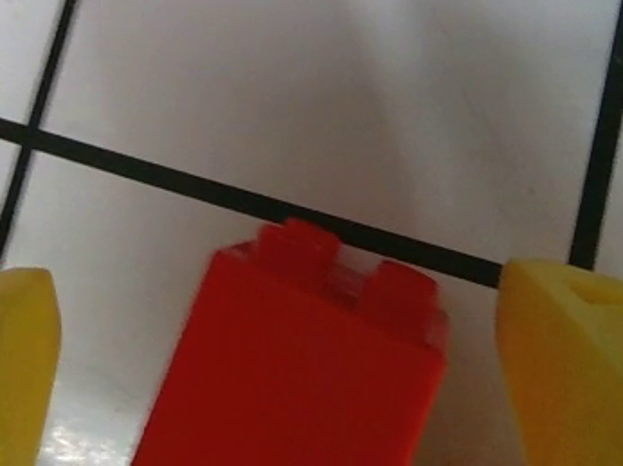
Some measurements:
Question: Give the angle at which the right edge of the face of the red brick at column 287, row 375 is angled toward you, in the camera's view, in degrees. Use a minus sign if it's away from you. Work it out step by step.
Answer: Normal (right, down, forward): (-0.20, 0.05, -0.98)
Result: 14

